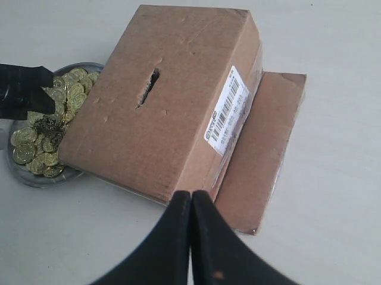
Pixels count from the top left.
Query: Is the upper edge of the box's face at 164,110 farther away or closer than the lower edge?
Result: farther away
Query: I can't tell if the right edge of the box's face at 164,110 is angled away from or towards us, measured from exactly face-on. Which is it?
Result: towards
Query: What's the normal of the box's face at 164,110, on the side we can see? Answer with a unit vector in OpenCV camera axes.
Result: (-0.31, -0.38, -0.87)
